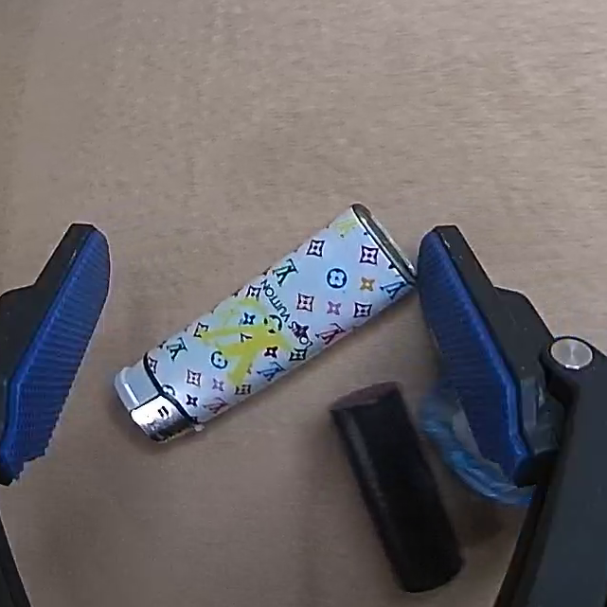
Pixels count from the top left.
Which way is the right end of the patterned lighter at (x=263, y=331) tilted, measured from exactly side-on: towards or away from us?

Towards.

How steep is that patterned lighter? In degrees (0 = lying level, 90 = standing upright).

8 degrees.

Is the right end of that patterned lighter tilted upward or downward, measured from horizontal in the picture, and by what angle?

33 degrees up.

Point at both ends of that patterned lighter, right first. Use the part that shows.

(x=392, y=240) and (x=128, y=413)

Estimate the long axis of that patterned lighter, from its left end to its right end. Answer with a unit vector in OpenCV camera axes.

(0.79, -0.56, -0.24)

